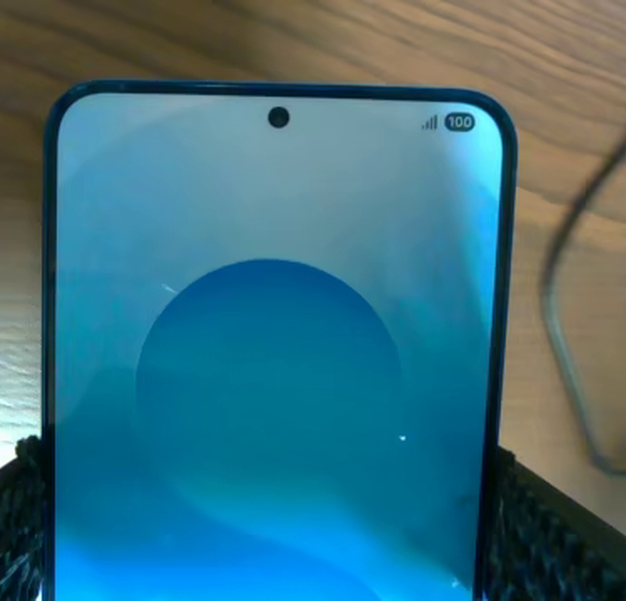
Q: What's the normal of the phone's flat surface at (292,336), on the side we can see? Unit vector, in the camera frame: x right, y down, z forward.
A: [0.12, 0.07, -0.99]
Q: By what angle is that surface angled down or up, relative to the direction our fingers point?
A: 22 degrees up.
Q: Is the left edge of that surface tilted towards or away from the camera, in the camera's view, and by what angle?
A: 5 degrees towards.
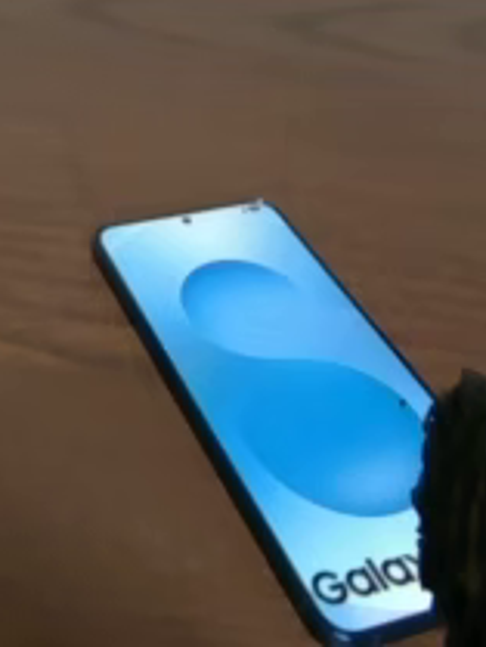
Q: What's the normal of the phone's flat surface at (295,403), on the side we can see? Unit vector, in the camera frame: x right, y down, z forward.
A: [0.21, -0.70, -0.68]
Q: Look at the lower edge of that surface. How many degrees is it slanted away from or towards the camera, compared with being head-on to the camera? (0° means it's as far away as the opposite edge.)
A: 42 degrees towards.
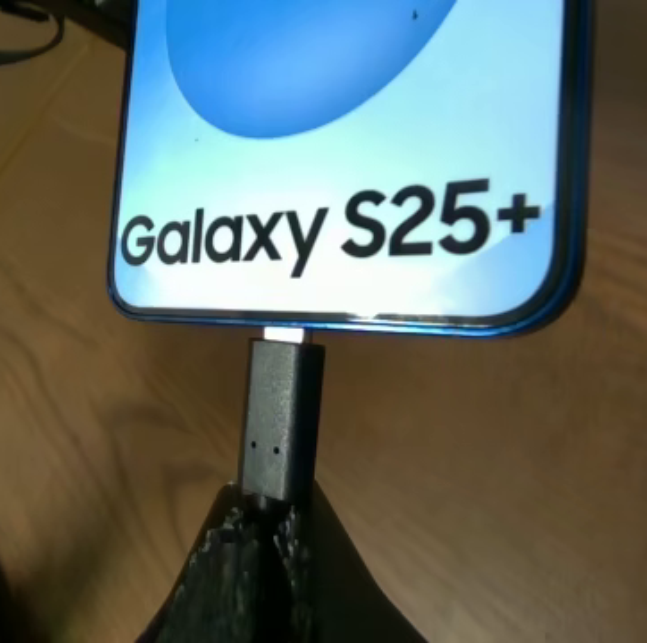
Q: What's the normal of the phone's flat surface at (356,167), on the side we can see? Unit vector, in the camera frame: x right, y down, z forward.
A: [-0.42, -0.07, -0.90]
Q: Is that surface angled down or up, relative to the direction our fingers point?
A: Up.
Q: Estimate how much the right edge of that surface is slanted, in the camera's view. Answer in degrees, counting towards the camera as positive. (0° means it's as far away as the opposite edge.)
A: 23
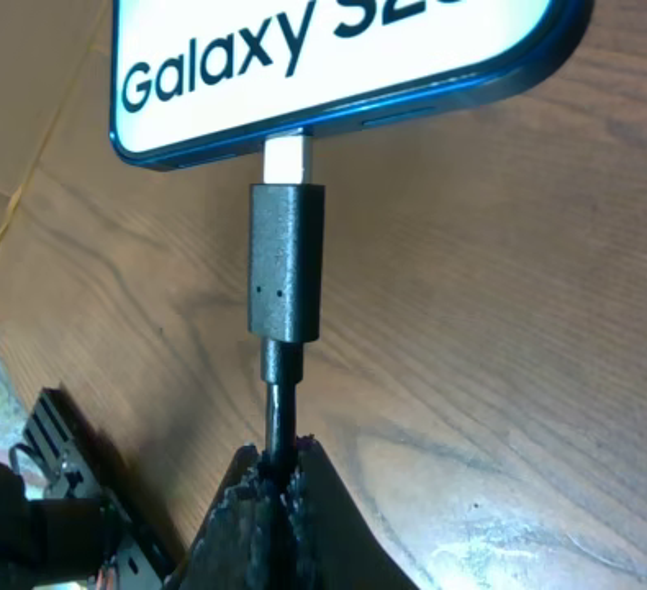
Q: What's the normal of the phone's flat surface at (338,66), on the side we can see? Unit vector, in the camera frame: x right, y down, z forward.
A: [-0.39, 0.06, -0.92]
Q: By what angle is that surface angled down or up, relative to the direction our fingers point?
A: 21 degrees up.
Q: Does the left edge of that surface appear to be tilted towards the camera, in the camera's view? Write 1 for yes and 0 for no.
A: 0
